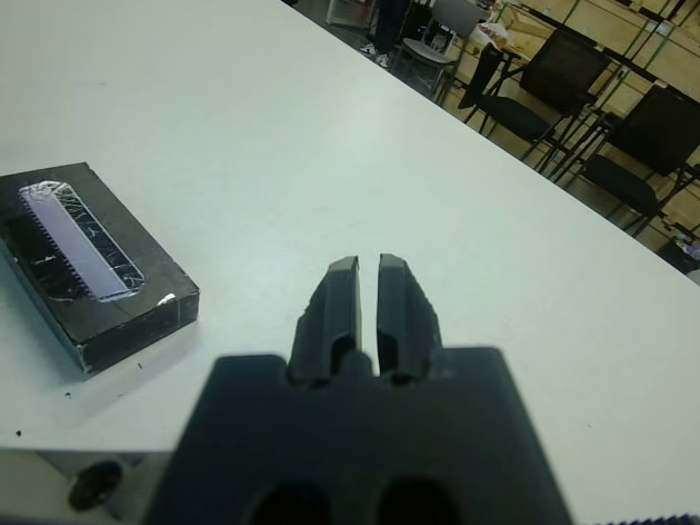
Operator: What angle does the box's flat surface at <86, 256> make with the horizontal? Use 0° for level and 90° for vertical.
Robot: 1°
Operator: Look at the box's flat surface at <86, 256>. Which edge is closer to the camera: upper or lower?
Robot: lower
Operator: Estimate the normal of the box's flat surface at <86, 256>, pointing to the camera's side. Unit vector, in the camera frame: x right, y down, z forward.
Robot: x=0.29, y=-0.66, z=-0.69
